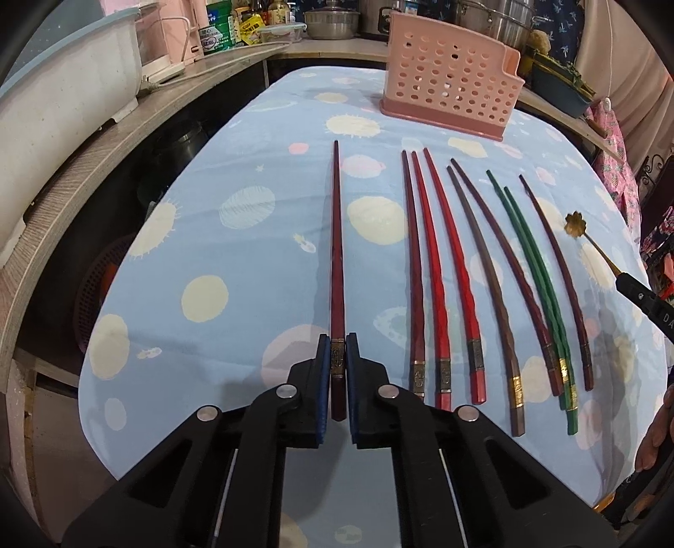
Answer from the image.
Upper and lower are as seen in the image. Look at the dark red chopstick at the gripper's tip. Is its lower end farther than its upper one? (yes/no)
No.
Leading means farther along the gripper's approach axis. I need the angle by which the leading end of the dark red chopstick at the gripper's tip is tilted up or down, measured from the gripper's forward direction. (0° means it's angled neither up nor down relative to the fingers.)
Up by 41°.
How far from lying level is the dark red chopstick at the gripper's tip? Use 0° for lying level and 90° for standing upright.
3°.
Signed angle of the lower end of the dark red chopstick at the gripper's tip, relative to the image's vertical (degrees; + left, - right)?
-1
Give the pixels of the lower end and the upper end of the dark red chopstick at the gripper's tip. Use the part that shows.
339,421 and 335,141
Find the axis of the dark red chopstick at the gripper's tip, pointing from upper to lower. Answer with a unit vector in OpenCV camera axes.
x=0.01, y=0.83, z=-0.55
